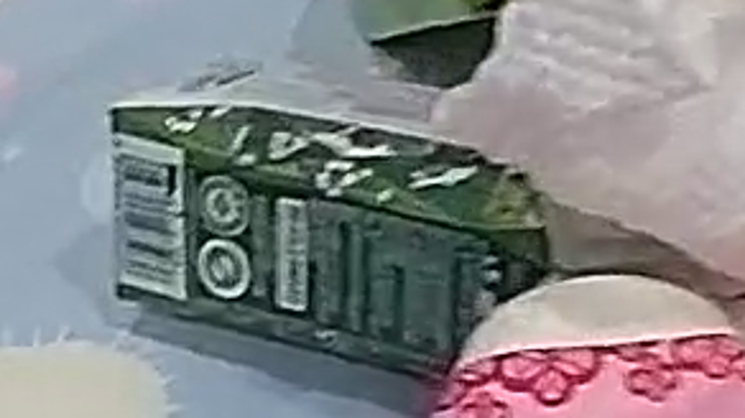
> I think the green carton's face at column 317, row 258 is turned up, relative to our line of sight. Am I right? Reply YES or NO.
NO
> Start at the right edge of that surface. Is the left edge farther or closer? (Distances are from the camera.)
farther
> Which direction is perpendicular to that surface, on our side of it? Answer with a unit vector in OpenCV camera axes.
(-0.52, 0.31, -0.79)
